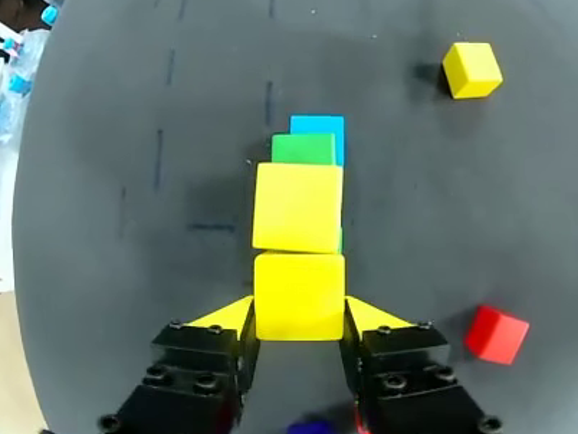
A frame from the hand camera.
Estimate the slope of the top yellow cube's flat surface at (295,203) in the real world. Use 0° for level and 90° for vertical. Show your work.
Normal (right, down, forward): x=-0.10, y=-0.02, z=-0.99
Up: x=-0.14, y=-0.02, z=-0.99
Result: 2°.
